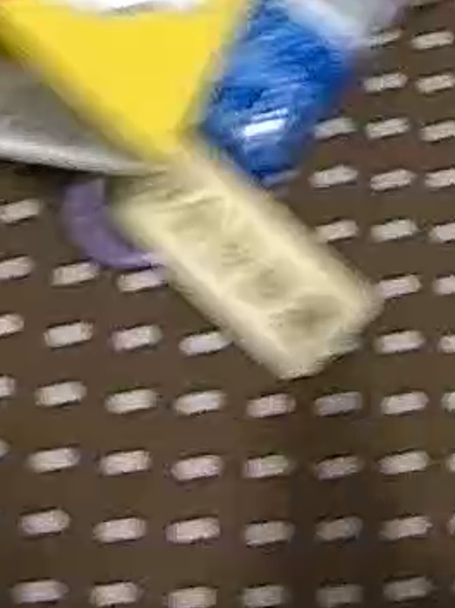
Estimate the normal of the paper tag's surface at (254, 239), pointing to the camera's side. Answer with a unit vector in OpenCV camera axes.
x=0.10, y=-0.11, z=-0.99
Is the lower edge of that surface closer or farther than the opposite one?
Closer
